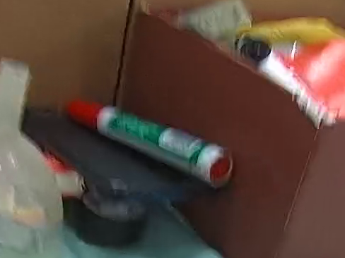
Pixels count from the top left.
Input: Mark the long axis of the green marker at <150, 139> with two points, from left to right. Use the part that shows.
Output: <69, 105> and <231, 175>
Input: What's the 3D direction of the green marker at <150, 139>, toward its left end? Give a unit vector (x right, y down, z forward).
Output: [-0.67, -0.28, 0.69]
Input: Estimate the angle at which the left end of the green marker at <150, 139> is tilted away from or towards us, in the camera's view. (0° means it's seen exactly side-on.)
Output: away from us by 47°
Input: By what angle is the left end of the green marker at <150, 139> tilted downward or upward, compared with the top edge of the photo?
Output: upward by 23°
